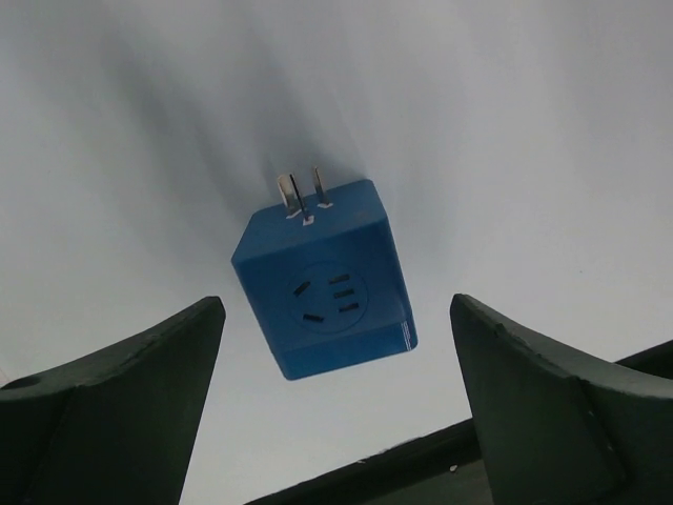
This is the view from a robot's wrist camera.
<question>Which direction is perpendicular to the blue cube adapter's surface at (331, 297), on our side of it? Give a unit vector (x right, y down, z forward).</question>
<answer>[0.00, 0.39, -0.92]</answer>
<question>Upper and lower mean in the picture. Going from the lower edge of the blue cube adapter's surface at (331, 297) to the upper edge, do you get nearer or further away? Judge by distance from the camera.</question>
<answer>Nearer.</answer>
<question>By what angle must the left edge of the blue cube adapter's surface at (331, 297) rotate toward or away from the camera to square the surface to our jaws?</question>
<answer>0 degrees.</answer>
